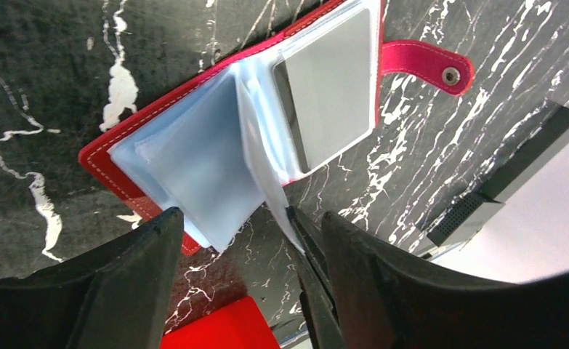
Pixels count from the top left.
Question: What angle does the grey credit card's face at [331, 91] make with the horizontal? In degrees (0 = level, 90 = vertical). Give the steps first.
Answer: Normal (right, down, forward): [0.53, 0.59, -0.61]
Up: [0.54, 0.62, -0.57]
Result: 3 degrees.

